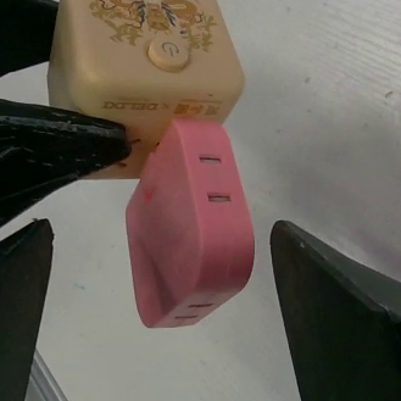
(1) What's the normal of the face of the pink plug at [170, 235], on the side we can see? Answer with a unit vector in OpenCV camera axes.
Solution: [-0.88, -0.01, -0.47]
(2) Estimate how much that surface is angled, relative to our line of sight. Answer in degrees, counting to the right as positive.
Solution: -66
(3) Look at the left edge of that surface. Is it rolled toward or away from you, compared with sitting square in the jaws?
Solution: away
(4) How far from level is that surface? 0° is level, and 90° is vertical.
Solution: 22 deg
